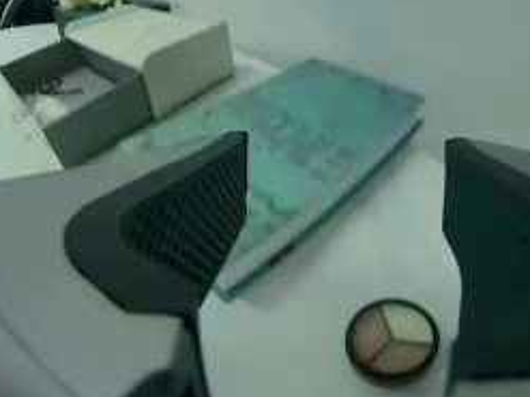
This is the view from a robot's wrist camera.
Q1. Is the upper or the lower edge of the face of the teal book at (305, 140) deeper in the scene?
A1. Upper.

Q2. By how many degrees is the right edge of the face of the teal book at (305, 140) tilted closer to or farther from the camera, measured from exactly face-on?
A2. 7 deg closer.

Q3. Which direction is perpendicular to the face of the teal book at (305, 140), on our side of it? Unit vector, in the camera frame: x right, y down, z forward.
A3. (-0.14, -0.65, -0.74)

